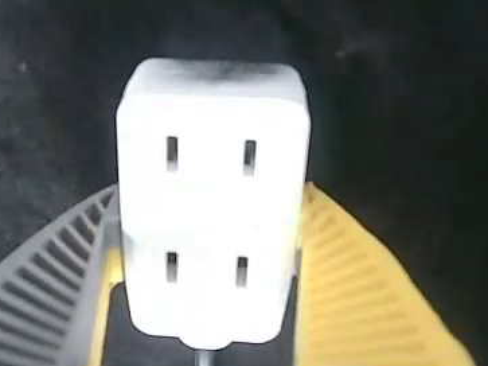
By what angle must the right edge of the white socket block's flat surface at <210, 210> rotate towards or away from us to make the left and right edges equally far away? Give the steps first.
Normal (right, down, forward): x=-0.01, y=0.54, z=-0.84
Result: turn it away from us by 4 deg
